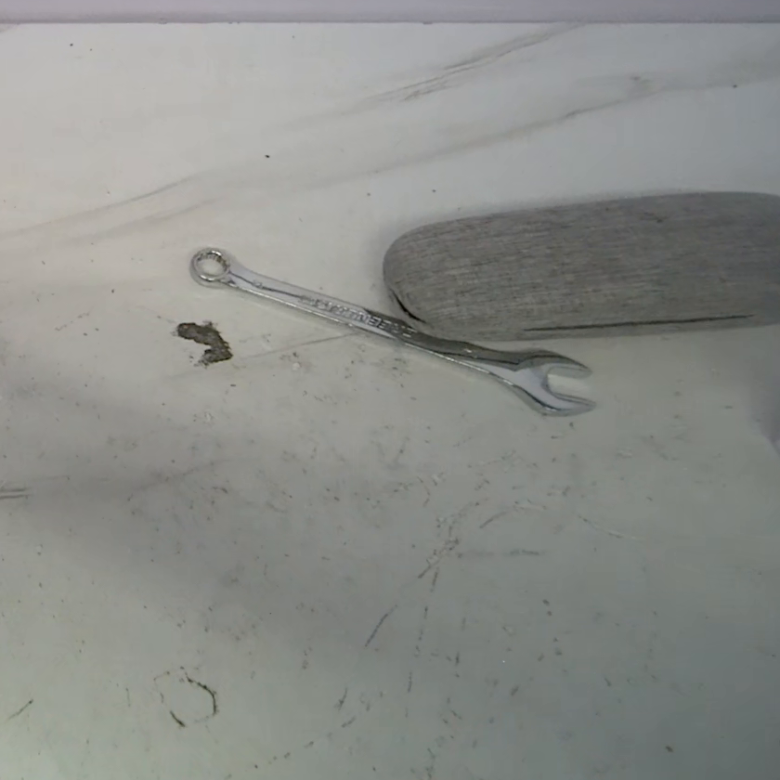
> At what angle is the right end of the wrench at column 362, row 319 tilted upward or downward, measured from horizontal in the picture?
downward by 18°
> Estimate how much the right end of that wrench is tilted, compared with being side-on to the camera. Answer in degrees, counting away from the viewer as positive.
0
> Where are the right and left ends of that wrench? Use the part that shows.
column 599, row 398 and column 190, row 262
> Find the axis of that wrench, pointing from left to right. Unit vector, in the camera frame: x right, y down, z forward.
[0.93, 0.37, 0.05]
